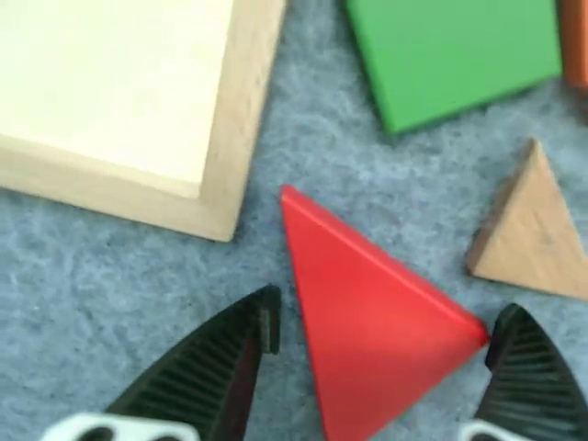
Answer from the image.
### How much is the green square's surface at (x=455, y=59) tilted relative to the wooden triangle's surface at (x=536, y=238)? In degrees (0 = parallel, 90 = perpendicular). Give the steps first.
Normal (right, down, forward): [-0.06, 0.42, -0.91]
Other normal: [-0.06, 0.40, -0.91]
Result: 1 degree

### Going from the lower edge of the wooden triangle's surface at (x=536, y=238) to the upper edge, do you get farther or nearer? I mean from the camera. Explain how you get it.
Normal (right, down, forward): [-0.06, 0.40, -0.91]
Result: Nearer

